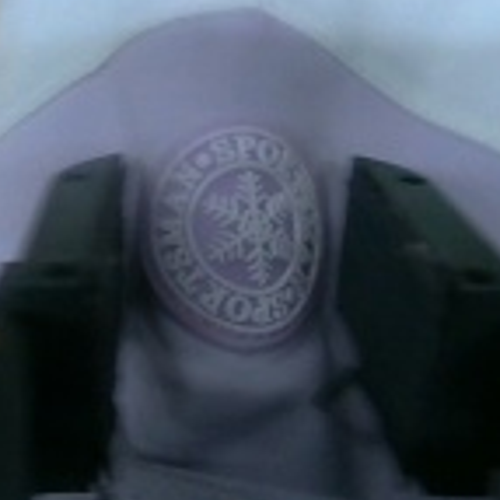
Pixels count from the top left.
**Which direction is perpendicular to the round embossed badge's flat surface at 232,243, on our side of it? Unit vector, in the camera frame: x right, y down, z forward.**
[0.09, -0.14, -0.99]

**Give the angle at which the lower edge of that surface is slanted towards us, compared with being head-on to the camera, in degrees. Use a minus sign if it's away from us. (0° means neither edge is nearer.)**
9

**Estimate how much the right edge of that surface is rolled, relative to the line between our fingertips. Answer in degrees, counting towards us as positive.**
2

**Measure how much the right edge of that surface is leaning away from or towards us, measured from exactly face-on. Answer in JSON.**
{"direction": "away", "degrees": 4}

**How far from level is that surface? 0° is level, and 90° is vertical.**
13°

